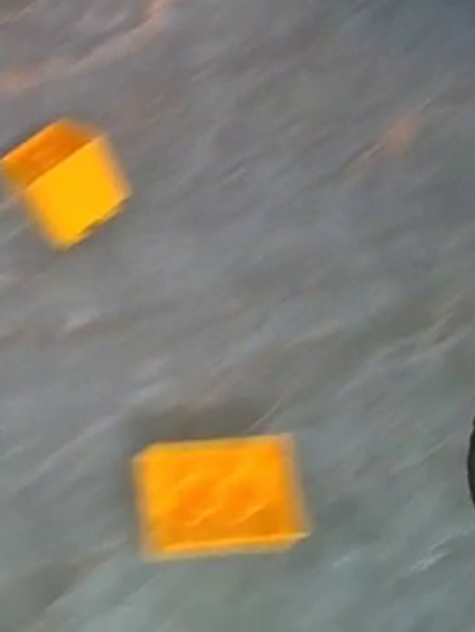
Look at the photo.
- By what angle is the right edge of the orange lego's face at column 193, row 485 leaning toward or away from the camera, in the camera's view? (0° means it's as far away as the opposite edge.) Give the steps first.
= Normal (right, down, forward): x=0.30, y=-0.24, z=-0.93
Result: away from the camera by 15°
